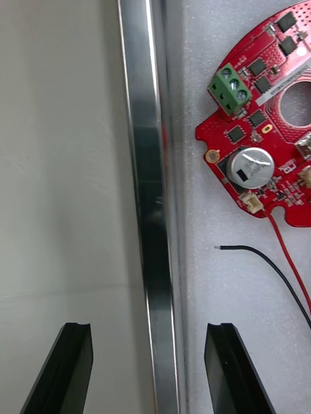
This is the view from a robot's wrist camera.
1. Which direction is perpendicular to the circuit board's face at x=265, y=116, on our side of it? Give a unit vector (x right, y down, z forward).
x=-0.11, y=0.19, z=-0.98
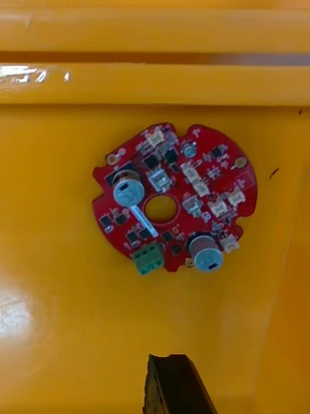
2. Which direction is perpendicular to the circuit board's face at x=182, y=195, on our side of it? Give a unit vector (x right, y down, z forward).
x=0.13, y=0.46, z=-0.88
